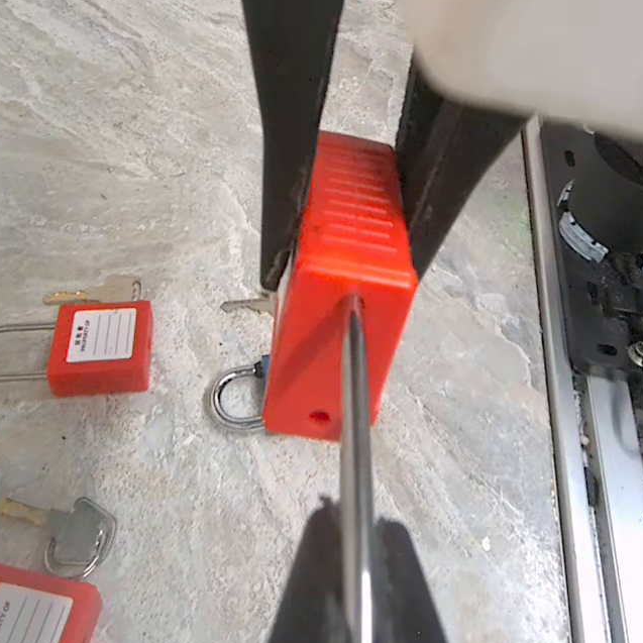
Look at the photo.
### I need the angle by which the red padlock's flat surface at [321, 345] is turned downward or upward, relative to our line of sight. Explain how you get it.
Normal (right, down, forward): [-0.05, 0.63, -0.77]
Result: Down by 41 degrees

